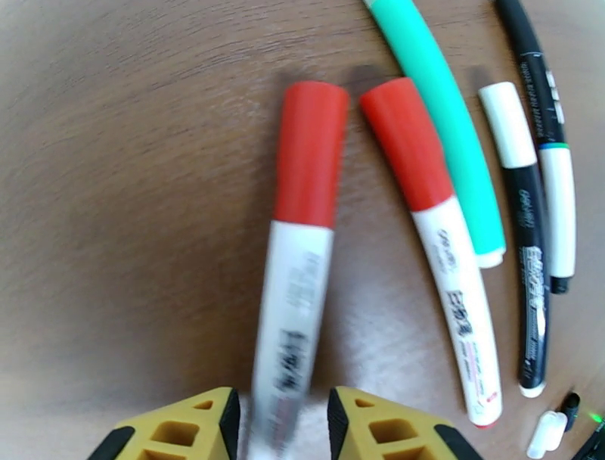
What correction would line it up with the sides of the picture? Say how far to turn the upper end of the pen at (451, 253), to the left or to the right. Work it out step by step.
Ends: upper (381, 85); lower (485, 428)
Result: turn it right by 17°
